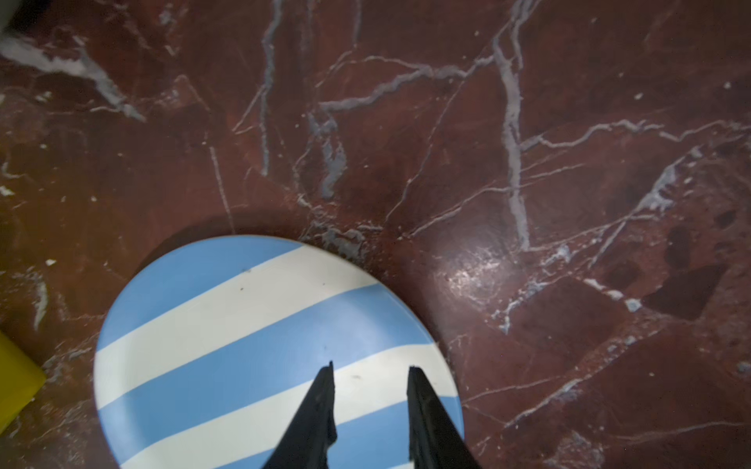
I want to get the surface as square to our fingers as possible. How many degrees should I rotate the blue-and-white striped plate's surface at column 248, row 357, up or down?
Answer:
turn it 13° down
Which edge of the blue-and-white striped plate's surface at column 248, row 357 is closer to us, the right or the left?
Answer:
the right edge
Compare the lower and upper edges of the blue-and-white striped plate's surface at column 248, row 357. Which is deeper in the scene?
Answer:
the lower edge
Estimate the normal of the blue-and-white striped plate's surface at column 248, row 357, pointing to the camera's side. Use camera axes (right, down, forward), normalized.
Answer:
x=-0.08, y=0.26, z=-0.96
